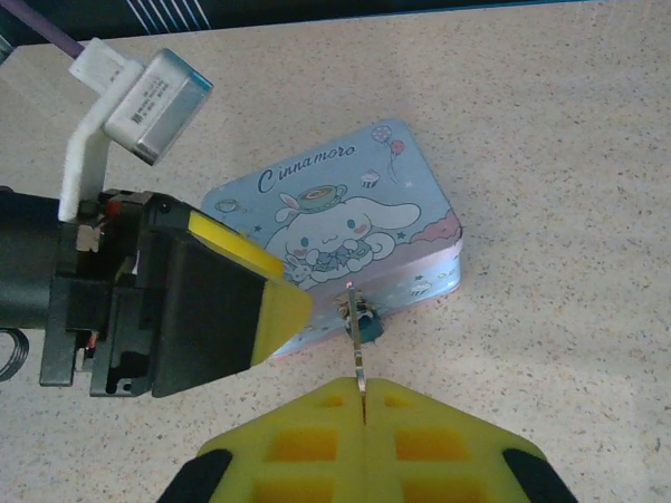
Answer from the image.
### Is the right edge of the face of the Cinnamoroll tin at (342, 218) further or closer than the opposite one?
Closer

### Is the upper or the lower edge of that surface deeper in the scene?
Upper

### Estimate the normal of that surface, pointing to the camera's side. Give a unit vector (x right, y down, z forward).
[-0.26, -0.47, -0.84]

